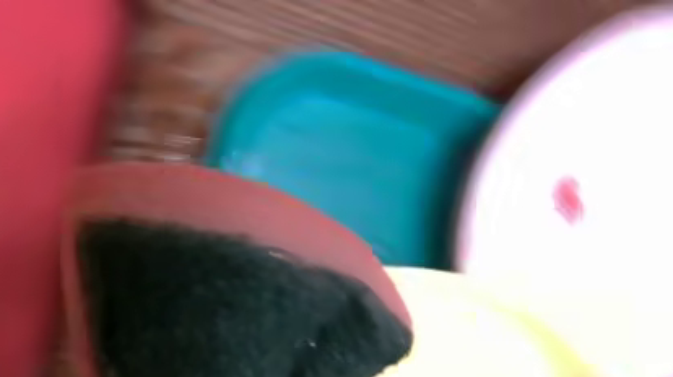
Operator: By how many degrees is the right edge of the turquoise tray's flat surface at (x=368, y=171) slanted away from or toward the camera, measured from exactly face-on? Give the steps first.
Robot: Normal (right, down, forward): (0.44, -0.05, -0.90)
Result: Away by 29 degrees.
